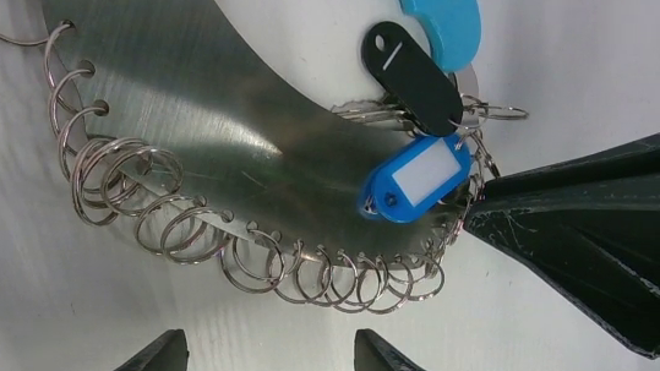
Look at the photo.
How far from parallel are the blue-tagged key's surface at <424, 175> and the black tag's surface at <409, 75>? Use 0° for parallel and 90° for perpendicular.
15°
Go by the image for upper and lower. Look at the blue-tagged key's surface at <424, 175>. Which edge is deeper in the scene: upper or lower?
The upper edge
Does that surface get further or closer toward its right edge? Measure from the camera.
Further
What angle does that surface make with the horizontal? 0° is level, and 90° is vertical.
18°
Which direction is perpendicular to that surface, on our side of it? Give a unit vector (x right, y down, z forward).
(0.45, -0.19, -0.87)
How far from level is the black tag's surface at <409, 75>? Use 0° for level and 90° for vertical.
12°
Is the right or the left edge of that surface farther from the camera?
The right edge
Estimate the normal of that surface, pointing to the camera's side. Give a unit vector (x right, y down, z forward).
(0.40, 0.06, -0.91)
